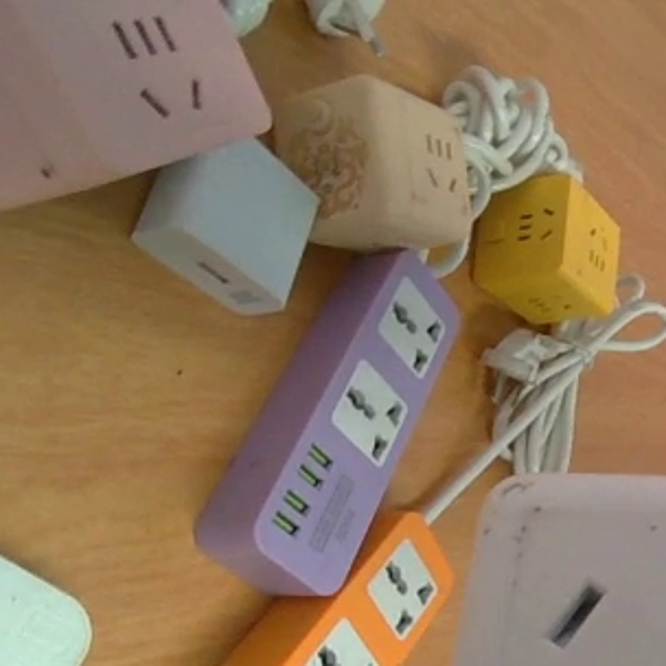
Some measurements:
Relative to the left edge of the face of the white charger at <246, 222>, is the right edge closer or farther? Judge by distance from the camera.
farther

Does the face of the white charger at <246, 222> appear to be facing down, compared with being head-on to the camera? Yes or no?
no

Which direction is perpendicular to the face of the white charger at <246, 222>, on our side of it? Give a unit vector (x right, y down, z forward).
(0.70, -0.11, -0.71)

